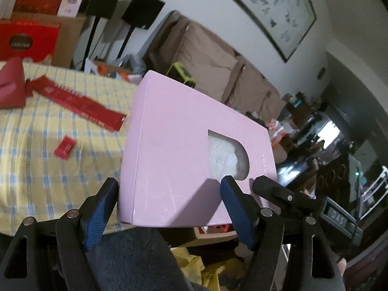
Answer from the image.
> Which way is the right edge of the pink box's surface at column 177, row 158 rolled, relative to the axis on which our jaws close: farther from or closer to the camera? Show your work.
Normal (right, down, forward): (0.62, -0.30, -0.73)
Line between the fingertips: (0.99, 0.00, 0.16)
Result: Farther
